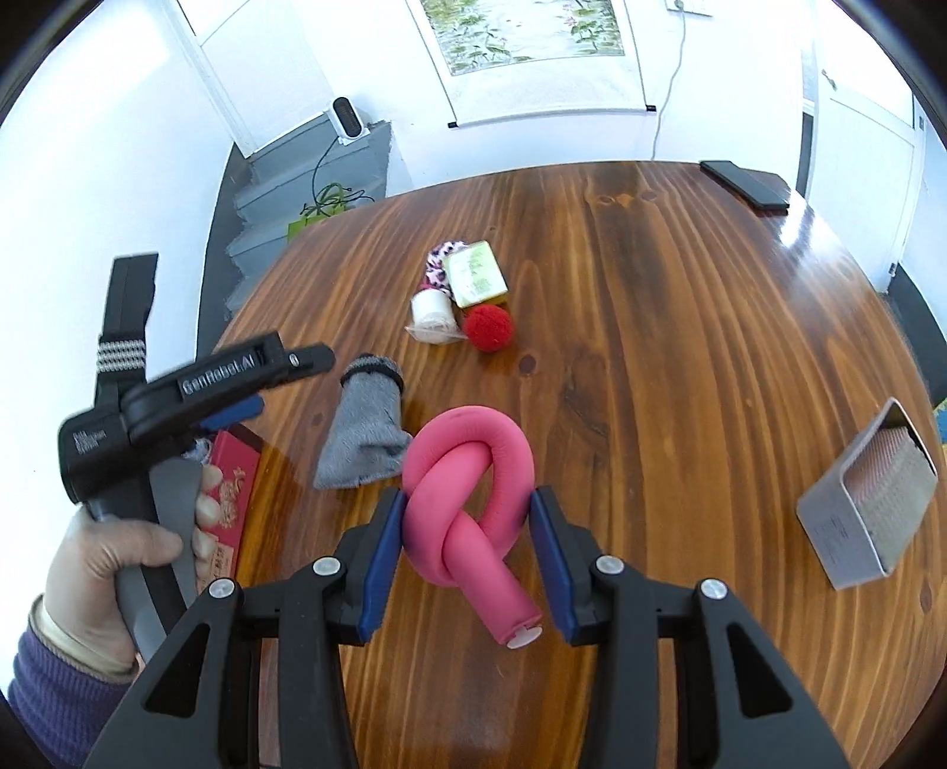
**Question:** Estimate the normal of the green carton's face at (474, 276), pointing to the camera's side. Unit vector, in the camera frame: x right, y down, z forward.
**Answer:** (-0.04, 0.01, -1.00)

